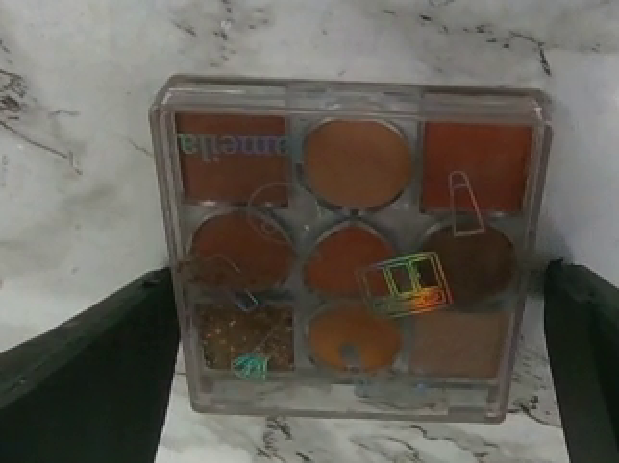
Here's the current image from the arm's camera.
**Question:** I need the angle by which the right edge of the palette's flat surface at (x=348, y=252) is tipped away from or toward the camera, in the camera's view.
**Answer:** 2° toward the camera

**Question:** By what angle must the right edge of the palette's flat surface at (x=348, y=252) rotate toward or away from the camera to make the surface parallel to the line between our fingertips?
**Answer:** turn it 1° toward the camera

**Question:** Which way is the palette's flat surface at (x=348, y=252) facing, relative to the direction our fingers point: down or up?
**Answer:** up

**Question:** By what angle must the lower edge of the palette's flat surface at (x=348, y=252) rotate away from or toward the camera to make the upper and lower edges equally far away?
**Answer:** turn it 34° toward the camera

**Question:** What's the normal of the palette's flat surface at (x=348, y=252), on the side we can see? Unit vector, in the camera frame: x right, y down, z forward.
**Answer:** [-0.08, 0.54, -0.84]

